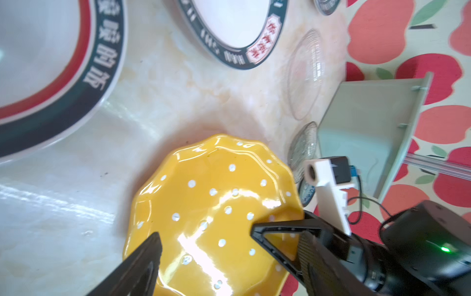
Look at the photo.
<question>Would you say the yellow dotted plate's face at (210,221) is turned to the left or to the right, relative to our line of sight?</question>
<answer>To the right</answer>
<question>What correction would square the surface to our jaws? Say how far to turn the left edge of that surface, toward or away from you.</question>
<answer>Turn it 20 degrees away from me</answer>
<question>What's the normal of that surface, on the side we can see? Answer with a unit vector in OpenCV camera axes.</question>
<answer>x=0.38, y=0.07, z=-0.92</answer>
